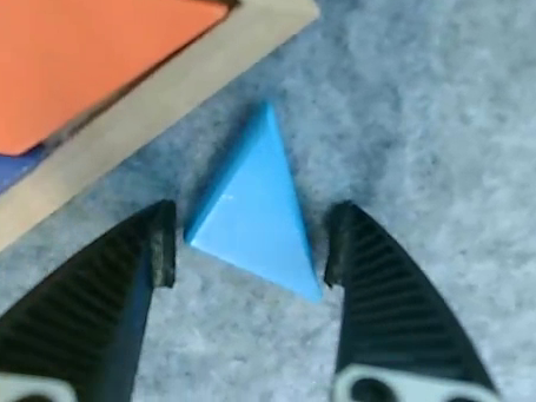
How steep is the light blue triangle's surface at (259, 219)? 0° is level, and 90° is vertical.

2°

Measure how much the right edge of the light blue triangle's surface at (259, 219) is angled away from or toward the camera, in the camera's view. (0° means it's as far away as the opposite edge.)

away from the camera by 6°

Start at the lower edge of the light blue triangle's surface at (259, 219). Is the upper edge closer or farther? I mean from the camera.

closer

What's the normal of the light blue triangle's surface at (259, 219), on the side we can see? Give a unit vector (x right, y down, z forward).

[0.11, 0.49, -0.87]

